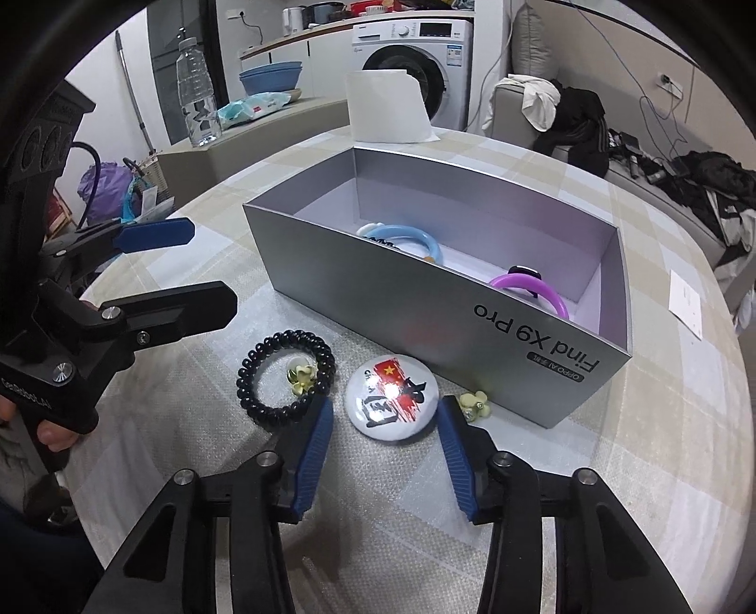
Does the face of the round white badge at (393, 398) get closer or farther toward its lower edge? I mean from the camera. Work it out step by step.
Normal (right, down, forward): x=-0.07, y=-0.61, z=-0.79
Result: Closer.

